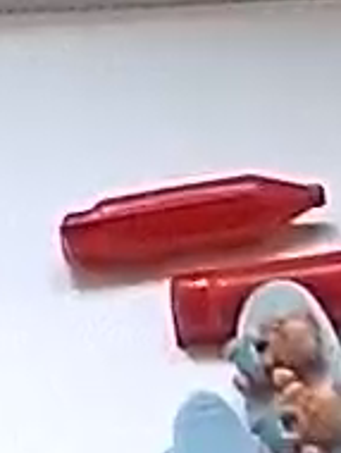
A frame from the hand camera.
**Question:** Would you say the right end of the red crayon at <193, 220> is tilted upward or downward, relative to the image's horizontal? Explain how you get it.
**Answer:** Ends: right <325, 194>; left <60, 246>
Result: Up.

